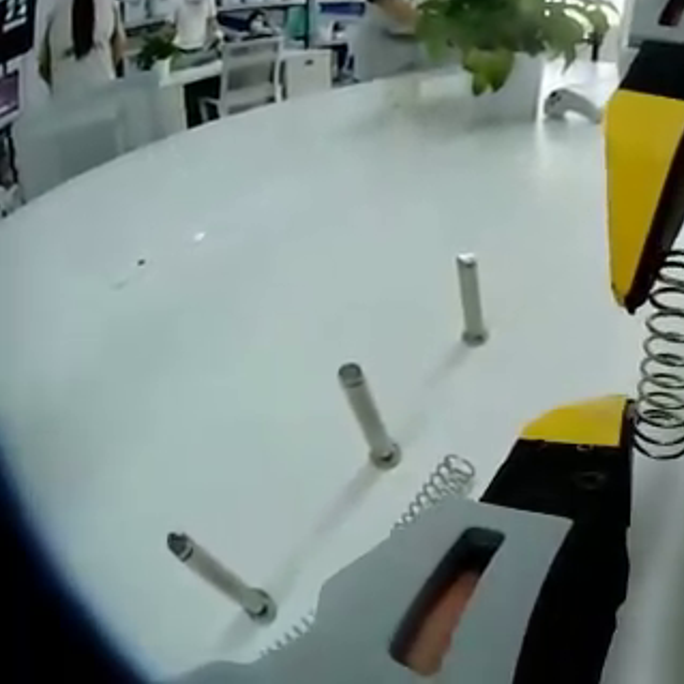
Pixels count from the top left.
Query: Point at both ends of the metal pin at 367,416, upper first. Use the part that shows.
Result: 346,364 and 392,467
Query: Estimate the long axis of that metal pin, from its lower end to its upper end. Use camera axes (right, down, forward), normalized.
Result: x=-0.25, y=-0.76, z=-0.60
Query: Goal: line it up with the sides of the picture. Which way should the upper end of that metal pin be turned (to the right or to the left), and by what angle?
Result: Turn it right by 24°
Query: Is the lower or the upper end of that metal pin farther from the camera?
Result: Lower
